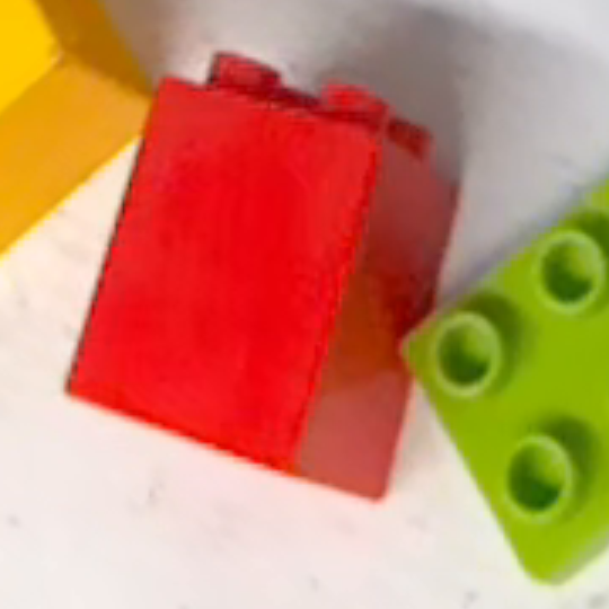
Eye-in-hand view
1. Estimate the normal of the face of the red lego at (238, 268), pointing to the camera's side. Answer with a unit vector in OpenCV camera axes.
[-0.37, -0.14, -0.92]
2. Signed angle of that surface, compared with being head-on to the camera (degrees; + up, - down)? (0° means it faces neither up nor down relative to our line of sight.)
10
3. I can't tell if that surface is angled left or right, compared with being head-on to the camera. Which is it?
left
